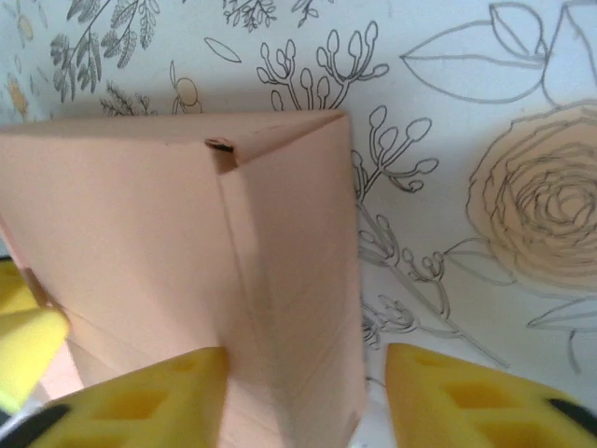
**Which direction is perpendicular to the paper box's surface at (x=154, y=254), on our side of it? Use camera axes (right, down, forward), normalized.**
(-0.56, 0.42, -0.71)

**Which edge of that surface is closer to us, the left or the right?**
the right edge

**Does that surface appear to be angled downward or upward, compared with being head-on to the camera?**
downward

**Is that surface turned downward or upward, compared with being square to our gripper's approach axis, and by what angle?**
5° downward

